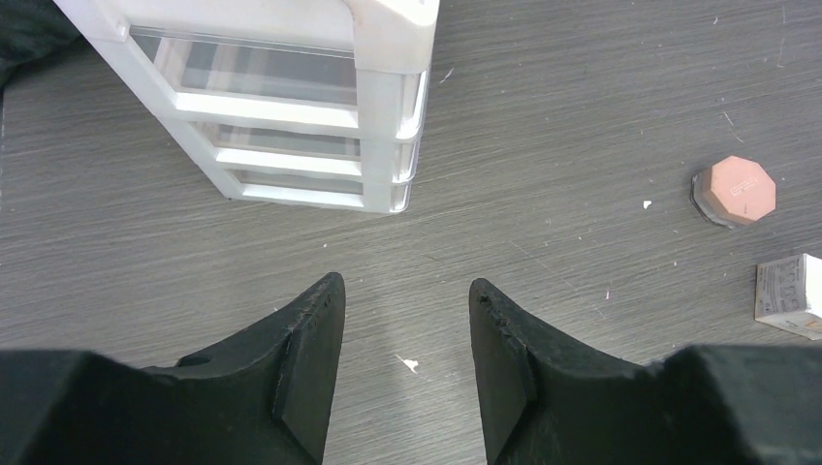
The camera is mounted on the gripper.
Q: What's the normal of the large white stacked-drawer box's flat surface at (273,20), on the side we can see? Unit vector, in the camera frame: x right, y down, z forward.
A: [-0.18, 0.93, -0.31]
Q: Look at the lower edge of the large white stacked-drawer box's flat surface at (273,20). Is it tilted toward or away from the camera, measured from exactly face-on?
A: Away
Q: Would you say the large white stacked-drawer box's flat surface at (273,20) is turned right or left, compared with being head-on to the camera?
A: Left
